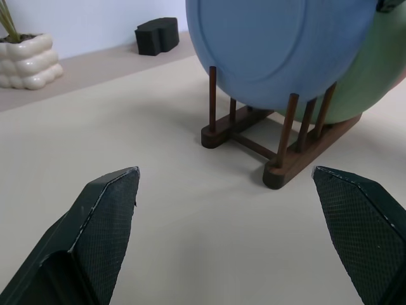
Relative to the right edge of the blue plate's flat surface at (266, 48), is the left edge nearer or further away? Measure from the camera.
Further away
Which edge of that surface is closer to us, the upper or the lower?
The upper edge
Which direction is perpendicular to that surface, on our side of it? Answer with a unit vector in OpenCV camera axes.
[-0.74, 0.45, -0.49]
